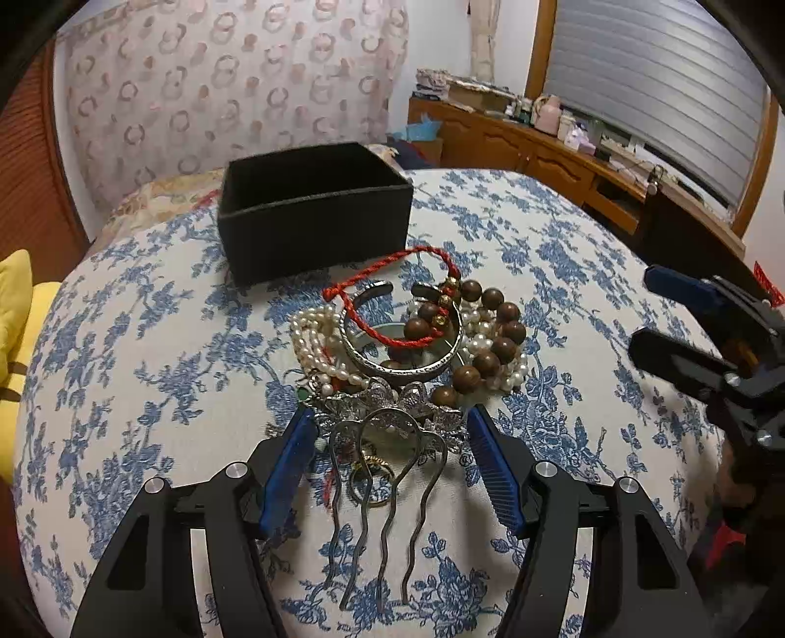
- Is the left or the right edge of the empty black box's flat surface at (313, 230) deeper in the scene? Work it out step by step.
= Normal (right, down, forward): (0.38, 0.72, -0.58)
Result: the right edge
